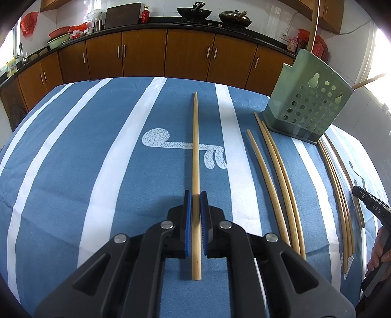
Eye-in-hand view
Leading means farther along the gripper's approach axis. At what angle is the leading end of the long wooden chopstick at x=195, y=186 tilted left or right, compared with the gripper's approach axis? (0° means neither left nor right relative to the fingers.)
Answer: 0°
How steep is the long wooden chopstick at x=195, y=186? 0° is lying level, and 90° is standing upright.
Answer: 0°
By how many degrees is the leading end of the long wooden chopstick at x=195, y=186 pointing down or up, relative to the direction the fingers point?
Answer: 36° up
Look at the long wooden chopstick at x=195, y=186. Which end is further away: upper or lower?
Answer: upper
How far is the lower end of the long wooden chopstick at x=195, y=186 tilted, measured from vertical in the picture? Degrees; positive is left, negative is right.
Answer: 0
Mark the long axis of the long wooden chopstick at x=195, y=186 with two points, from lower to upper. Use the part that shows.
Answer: x=196, y=279 and x=195, y=92
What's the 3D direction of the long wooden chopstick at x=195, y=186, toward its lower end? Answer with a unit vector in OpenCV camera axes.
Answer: (0.00, 0.77, -0.63)
